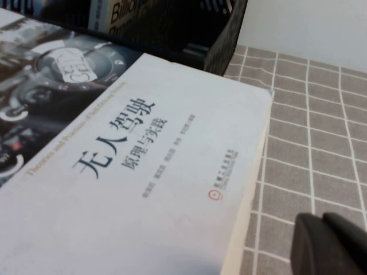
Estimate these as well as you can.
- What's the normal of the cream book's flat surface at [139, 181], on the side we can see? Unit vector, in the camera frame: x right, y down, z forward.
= [0.13, -0.76, -0.64]
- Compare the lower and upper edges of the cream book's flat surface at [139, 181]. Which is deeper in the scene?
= The upper edge.
